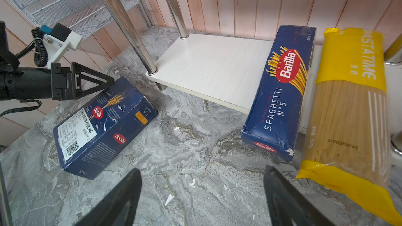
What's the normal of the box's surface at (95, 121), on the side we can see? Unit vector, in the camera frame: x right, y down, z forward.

[-0.22, -0.56, -0.80]

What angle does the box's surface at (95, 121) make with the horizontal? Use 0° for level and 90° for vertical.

2°

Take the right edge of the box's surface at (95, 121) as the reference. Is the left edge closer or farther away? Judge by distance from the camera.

farther away

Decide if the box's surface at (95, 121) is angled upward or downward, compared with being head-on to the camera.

up

